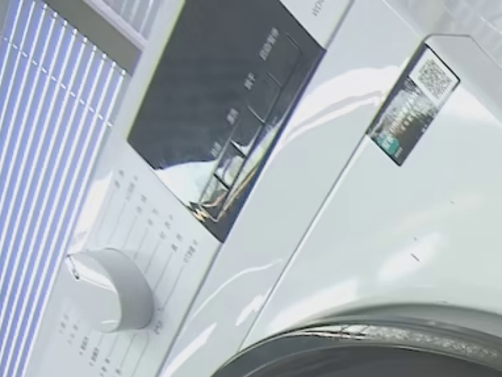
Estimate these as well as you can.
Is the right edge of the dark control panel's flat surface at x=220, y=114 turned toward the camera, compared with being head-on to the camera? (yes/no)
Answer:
yes
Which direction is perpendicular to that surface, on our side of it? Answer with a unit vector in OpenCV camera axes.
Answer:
[-0.73, 0.13, -0.67]
